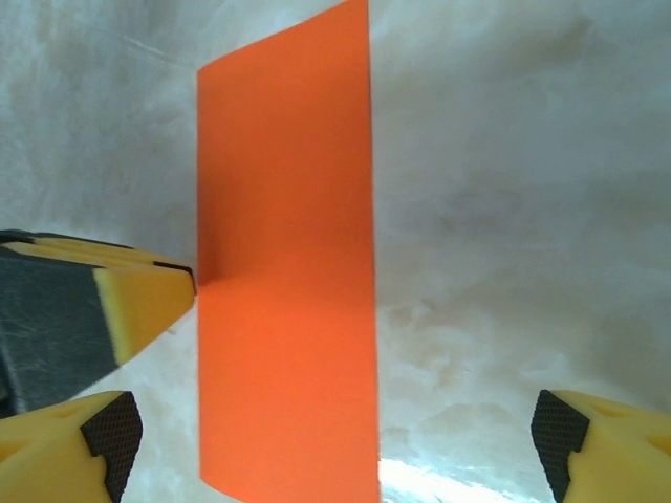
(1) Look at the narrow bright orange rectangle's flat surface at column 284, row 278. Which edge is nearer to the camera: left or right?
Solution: right
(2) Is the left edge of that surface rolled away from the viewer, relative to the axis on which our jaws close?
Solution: yep
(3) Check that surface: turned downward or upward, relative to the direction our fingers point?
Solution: up
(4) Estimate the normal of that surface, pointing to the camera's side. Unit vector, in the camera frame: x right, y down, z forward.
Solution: (-0.60, -0.02, -0.80)
